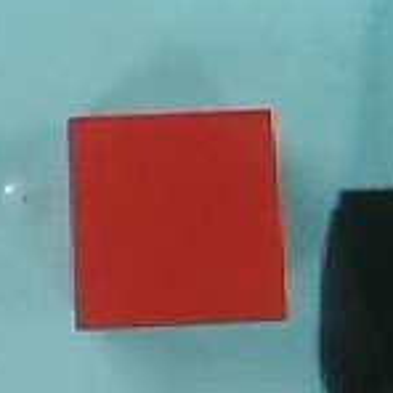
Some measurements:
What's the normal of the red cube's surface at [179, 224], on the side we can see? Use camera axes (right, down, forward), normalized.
x=0.13, y=-0.03, z=-0.99
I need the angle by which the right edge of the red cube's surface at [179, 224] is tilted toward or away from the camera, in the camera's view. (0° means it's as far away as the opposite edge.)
away by 7°
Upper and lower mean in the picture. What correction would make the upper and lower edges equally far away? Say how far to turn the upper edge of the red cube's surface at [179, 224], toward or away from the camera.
turn it toward the camera by 1°
